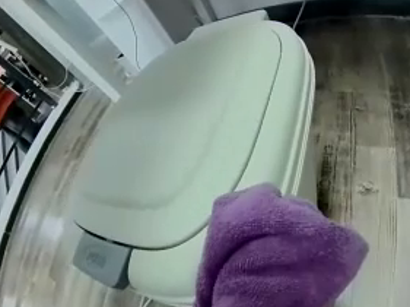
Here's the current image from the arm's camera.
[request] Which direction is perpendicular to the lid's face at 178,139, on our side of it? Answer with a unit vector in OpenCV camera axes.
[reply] [-0.47, -0.58, -0.67]
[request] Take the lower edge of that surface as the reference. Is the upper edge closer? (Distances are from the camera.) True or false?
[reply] False.
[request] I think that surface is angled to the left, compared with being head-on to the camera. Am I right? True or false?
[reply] True.
